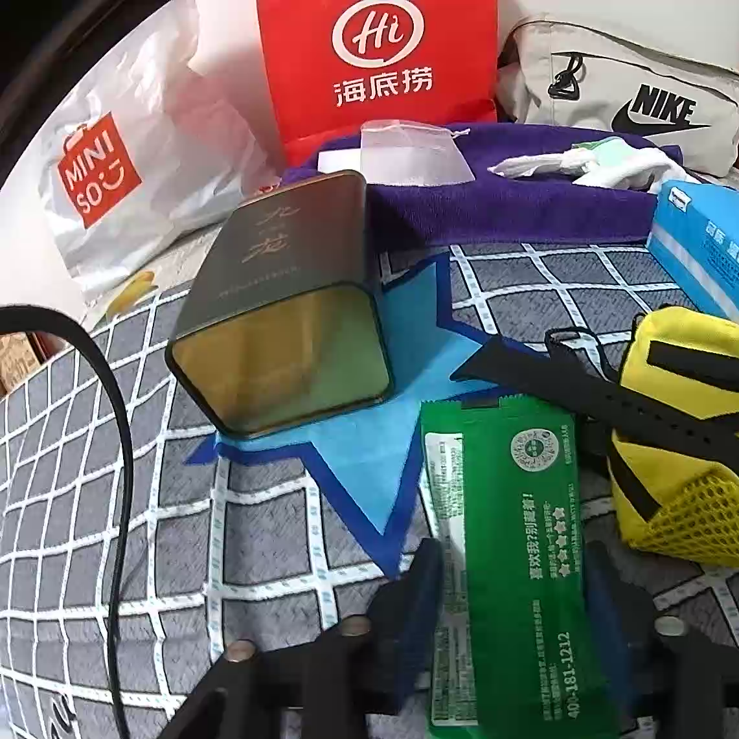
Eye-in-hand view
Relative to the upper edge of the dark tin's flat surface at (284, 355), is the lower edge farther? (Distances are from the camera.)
yep

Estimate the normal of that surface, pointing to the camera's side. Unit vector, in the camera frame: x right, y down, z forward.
x=0.08, y=0.71, z=-0.70

